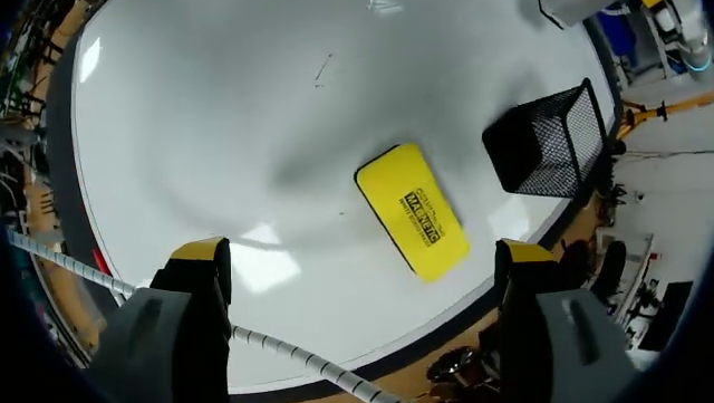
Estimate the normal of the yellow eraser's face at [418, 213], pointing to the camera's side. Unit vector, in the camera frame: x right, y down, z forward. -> [0.12, 0.14, -0.98]
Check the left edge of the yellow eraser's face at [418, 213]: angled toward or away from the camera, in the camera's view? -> toward
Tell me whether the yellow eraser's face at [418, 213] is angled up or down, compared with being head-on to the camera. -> down
